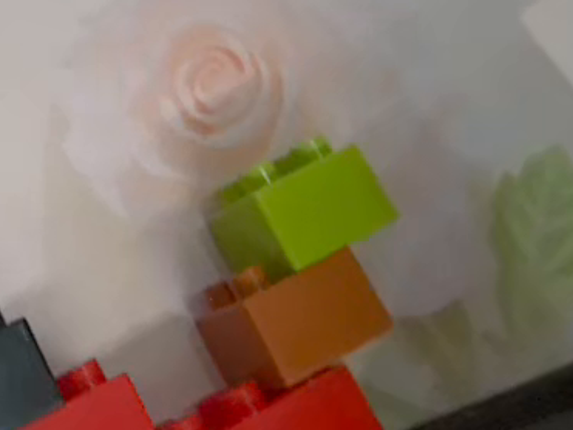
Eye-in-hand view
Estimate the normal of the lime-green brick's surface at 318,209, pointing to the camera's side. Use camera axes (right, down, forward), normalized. [0.44, -0.20, -0.88]
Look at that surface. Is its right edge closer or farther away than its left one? farther away
